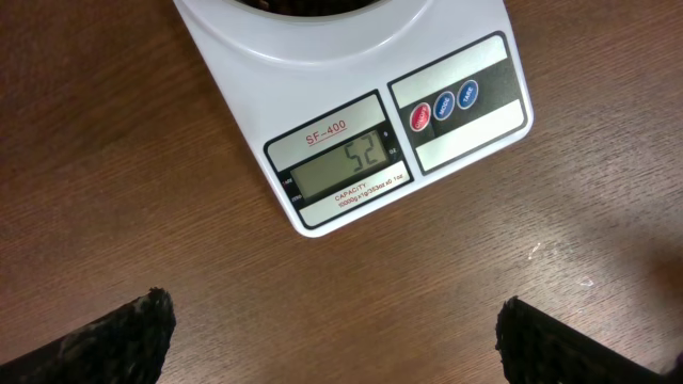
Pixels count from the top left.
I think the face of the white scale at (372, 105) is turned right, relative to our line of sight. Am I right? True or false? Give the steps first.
Normal (right, down, forward): (0.13, 0.27, -0.95)
Result: True
